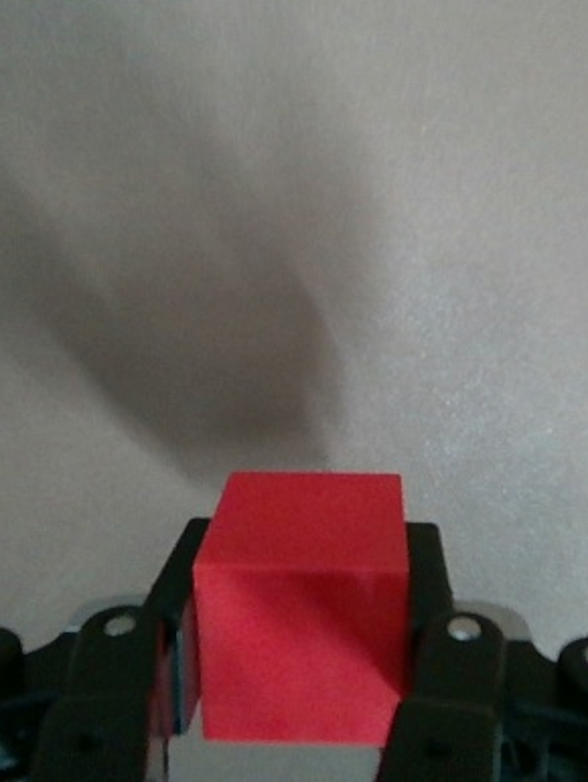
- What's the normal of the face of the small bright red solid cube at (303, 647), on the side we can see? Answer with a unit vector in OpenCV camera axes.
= x=-0.09, y=0.30, z=-0.95
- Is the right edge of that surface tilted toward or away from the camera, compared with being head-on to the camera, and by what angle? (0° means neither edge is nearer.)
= toward by 5 degrees
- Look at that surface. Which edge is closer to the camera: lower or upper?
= upper
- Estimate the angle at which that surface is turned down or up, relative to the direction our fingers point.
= down by 6 degrees
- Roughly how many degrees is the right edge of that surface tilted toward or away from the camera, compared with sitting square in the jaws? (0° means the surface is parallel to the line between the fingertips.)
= 0 degrees
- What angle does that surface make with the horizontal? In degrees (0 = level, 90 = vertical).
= 8 degrees
